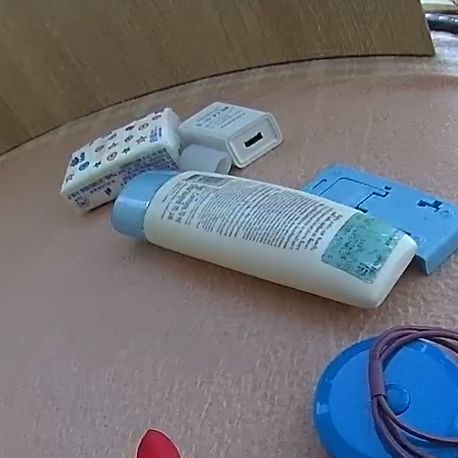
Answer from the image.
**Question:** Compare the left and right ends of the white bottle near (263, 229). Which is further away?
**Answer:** The left end

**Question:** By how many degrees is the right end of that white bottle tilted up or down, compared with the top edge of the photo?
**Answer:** Down by 16 degrees

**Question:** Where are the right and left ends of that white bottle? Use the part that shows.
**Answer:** (406, 281) and (114, 197)

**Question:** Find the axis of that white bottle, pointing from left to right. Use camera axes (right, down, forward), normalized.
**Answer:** (0.75, 0.21, -0.62)

